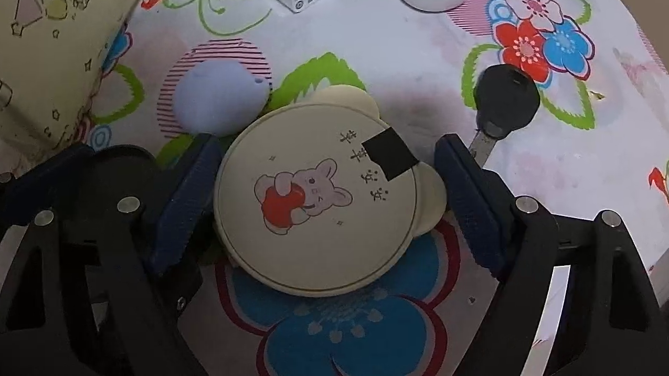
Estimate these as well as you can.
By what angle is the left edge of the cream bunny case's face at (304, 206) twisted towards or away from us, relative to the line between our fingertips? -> Away by 4 degrees
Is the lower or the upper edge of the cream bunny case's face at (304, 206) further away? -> Upper
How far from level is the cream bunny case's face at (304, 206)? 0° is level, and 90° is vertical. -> 1 degree
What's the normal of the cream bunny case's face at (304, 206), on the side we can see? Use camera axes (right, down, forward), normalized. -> [-0.05, -0.22, -0.97]
